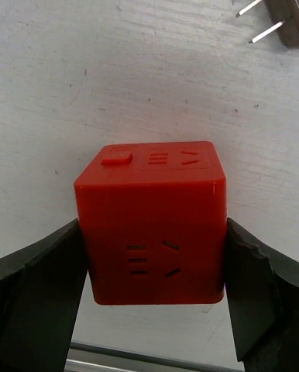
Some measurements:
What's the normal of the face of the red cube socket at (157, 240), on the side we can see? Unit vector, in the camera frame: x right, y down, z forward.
x=-0.08, y=0.38, z=-0.92

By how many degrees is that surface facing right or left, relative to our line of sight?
4° left.

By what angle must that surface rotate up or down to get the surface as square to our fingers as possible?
Turn it 28° down.

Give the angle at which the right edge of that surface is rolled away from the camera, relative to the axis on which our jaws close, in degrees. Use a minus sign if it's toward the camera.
-1

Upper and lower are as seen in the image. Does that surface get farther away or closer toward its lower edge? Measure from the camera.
Farther away.

